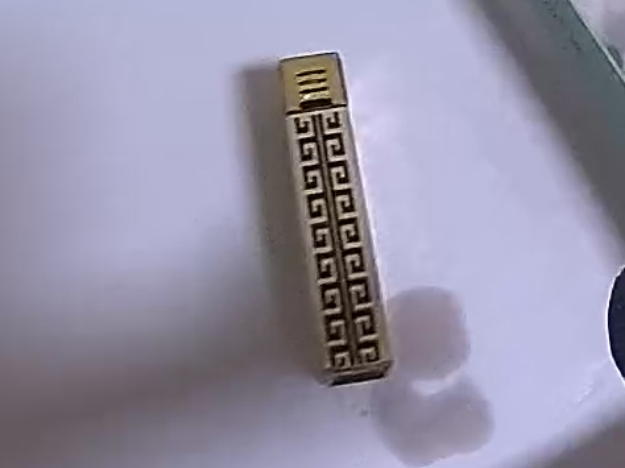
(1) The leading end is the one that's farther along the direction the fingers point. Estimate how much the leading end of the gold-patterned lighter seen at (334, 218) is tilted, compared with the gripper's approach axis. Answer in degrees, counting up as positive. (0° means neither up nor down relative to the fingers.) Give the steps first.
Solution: Ends: upper (307, 54); lower (359, 381)
Axis, lower to upper (right, down, forward): (-0.14, -0.95, 0.29)
Fingers: (-0.05, -0.50, 0.86)
Result: 42
